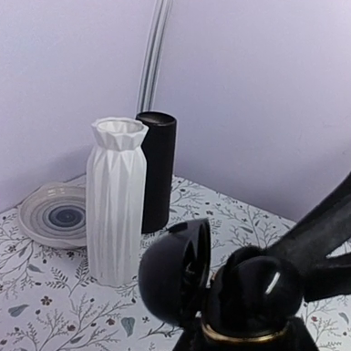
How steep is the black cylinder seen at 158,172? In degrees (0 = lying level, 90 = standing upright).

85 deg.

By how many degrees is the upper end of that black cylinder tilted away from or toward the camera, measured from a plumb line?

1 deg away.

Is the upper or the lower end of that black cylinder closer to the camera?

Upper.

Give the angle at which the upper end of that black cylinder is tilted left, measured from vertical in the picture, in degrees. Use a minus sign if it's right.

-3

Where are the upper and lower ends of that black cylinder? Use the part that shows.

162,112 and 157,233

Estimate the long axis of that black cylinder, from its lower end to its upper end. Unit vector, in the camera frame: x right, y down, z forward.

[0.06, -0.90, -0.42]

